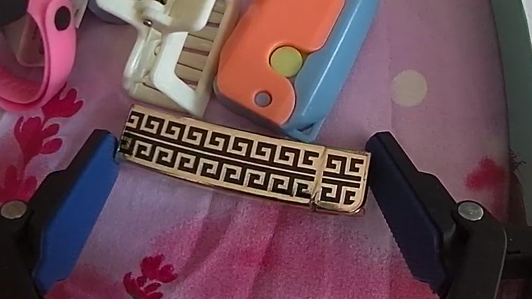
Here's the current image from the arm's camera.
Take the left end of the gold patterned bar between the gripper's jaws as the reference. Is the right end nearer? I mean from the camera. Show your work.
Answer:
Ends: right (x=367, y=190); left (x=123, y=128)
Axis, left to right (right, down, forward): (0.96, 0.24, -0.12)
Result: Yes
